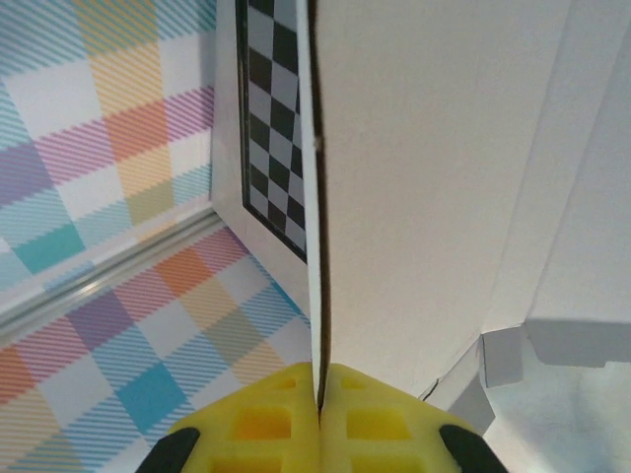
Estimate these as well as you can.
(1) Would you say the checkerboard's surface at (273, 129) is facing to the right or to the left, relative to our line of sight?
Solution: to the left
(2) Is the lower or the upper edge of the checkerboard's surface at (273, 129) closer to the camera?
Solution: the upper edge
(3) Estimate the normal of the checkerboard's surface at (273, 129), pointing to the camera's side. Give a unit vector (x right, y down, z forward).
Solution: [-0.71, 0.48, -0.52]
